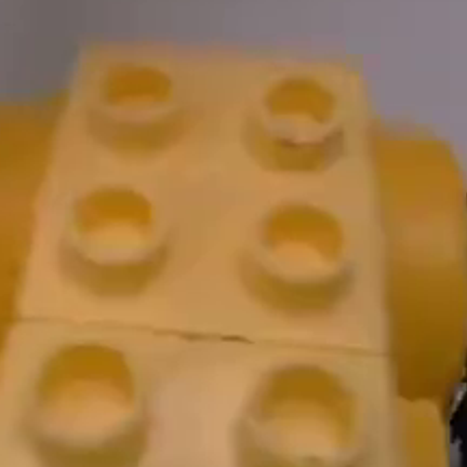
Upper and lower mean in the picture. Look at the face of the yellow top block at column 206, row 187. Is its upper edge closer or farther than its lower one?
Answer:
farther
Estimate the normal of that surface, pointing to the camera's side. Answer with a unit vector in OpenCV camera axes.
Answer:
x=0.06, y=-0.57, z=-0.82
